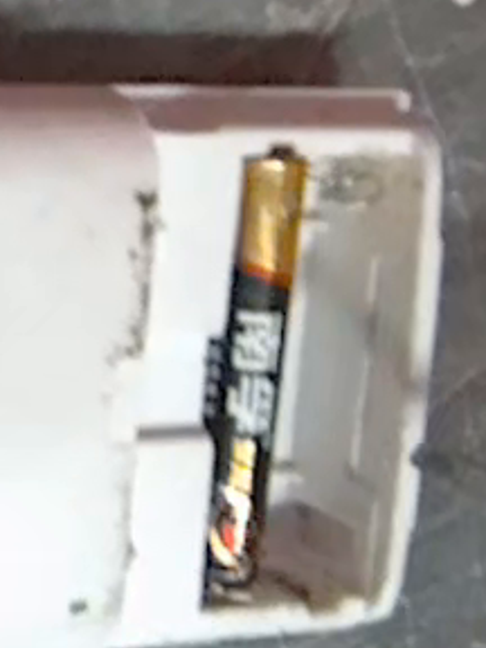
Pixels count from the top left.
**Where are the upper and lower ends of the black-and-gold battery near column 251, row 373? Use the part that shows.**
column 279, row 146 and column 223, row 606

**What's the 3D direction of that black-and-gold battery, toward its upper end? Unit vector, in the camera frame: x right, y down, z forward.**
(0.15, -0.97, -0.21)

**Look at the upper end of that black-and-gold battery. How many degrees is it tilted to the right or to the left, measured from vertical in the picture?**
to the right by 7°

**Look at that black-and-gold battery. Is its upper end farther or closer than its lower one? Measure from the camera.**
closer

